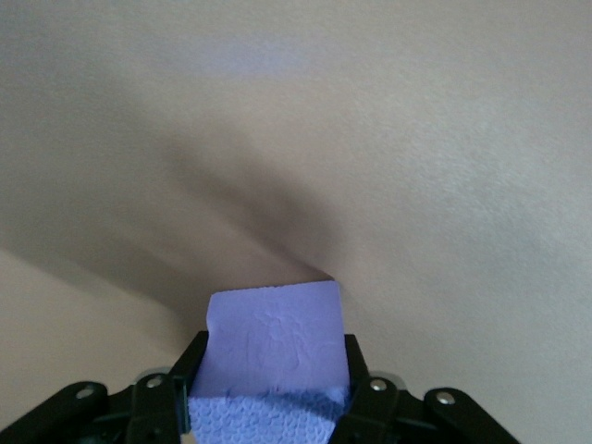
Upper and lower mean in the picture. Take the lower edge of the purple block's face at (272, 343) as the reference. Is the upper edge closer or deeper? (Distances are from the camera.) deeper
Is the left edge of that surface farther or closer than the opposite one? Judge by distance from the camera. farther
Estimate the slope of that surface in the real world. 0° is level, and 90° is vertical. 83 deg
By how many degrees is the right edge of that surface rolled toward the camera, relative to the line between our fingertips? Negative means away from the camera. 6
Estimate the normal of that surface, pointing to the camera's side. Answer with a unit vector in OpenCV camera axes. (-0.13, -0.84, -0.52)
